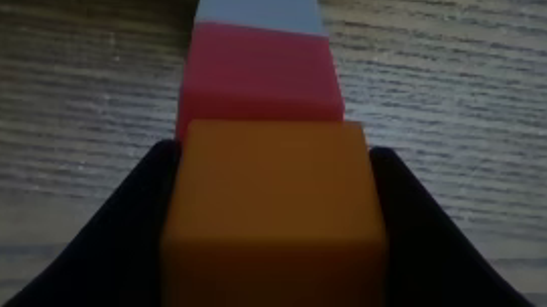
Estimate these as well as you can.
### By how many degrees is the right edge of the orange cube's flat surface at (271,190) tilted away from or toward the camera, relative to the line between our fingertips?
away from the camera by 4°

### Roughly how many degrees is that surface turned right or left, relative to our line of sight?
right by 5°

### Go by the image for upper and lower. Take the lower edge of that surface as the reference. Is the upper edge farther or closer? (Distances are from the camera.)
farther

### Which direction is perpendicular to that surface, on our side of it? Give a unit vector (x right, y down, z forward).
[0.06, -0.79, -0.62]

